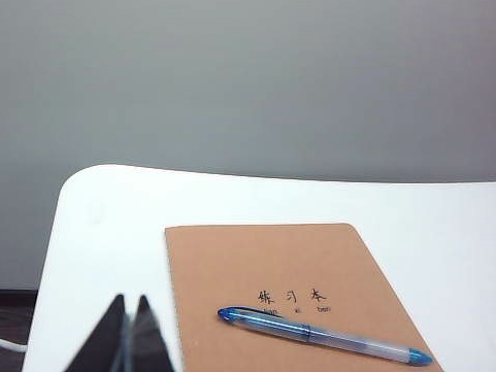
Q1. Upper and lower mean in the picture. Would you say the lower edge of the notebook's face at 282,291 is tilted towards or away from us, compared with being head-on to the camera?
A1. towards

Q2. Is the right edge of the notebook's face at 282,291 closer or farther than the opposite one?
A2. farther

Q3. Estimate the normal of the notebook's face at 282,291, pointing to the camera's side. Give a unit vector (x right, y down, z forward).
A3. x=0.16, y=-0.79, z=-0.59

